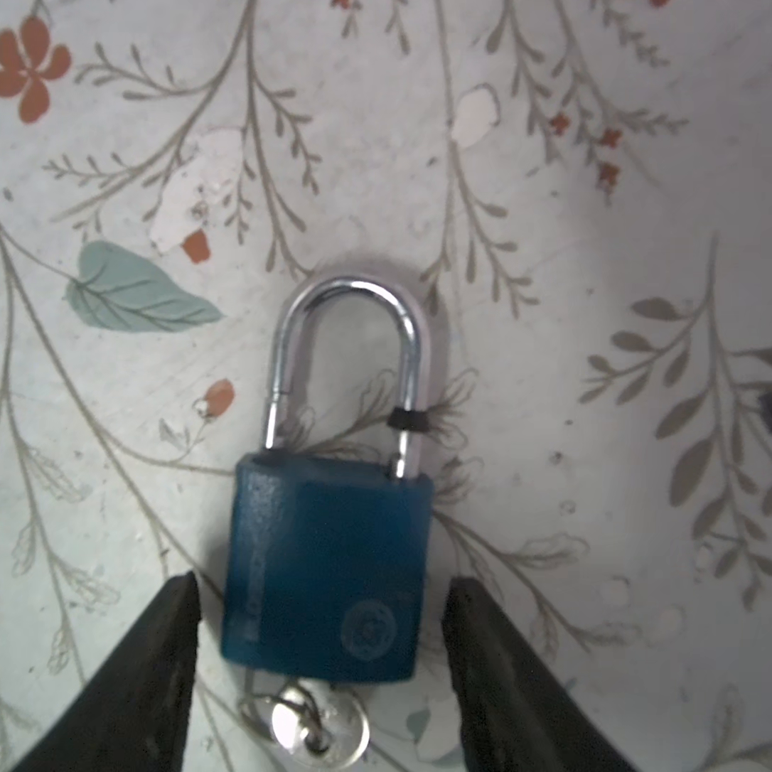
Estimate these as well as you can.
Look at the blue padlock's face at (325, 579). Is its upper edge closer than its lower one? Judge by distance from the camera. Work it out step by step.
Normal (right, down, forward): x=0.08, y=0.16, z=-0.98
Result: Yes.
